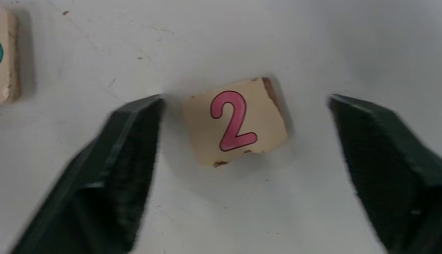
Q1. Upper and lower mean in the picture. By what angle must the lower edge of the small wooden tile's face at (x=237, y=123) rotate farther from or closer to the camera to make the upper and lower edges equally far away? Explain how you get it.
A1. Normal (right, down, forward): [0.07, 0.10, -0.99]
Result: turn it closer to the camera by 5°

